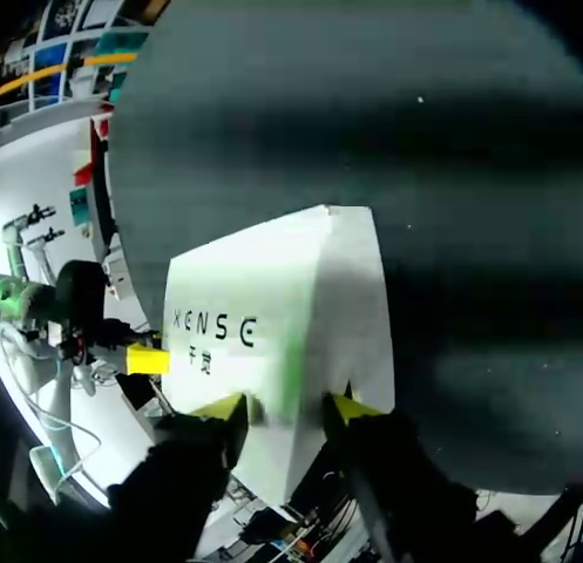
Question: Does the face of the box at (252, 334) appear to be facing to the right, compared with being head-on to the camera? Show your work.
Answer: Normal (right, down, forward): x=-0.69, y=-0.13, z=-0.72
Result: no

